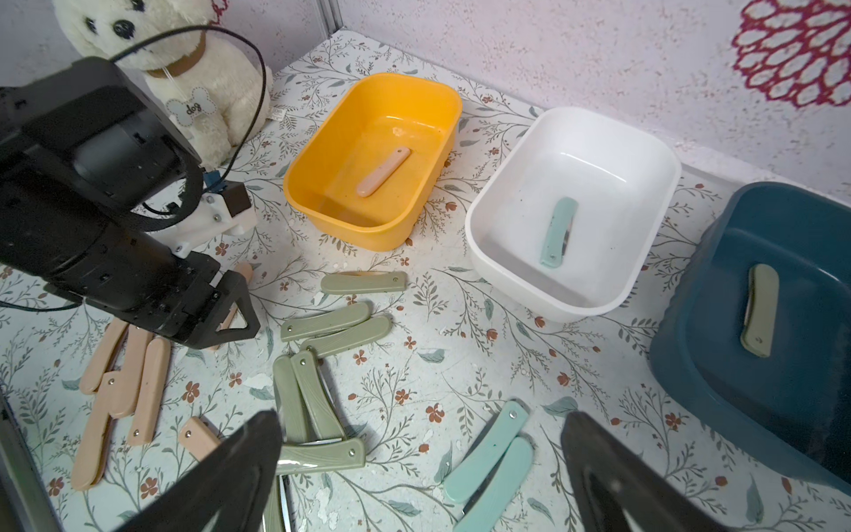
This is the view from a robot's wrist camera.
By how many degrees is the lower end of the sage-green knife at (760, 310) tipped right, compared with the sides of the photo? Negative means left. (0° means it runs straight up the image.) -6
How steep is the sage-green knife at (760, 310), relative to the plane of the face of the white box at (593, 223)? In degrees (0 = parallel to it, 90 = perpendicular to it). 1°
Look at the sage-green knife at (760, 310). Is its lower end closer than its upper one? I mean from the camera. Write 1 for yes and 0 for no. 1
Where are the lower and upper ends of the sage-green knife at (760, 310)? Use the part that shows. (755, 356) and (765, 263)
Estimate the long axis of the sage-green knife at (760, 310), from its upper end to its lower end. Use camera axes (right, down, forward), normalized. [-0.51, 0.77, -0.37]
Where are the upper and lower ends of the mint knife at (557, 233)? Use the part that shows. (568, 197) and (547, 268)
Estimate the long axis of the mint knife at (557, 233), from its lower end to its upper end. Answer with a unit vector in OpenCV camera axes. [0.42, -0.80, 0.43]
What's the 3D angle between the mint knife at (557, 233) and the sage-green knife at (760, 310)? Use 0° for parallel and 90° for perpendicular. 6°
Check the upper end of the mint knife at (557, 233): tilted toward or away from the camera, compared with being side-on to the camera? away
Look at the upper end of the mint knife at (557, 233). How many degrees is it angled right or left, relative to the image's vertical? right by 16°
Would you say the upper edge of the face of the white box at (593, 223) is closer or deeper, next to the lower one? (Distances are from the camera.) deeper
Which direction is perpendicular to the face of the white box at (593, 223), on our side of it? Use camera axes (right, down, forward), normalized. [-0.05, -0.45, -0.89]
